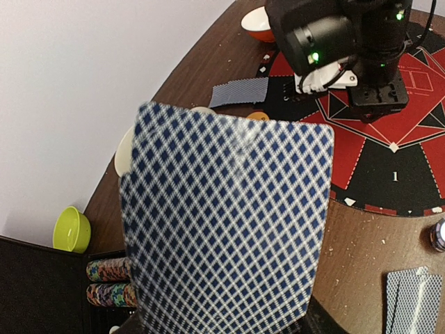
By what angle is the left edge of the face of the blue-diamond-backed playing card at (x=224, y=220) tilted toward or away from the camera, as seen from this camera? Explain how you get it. Normal (right, down, forward): [0.08, 0.04, -1.00]
Result: 6 degrees toward.
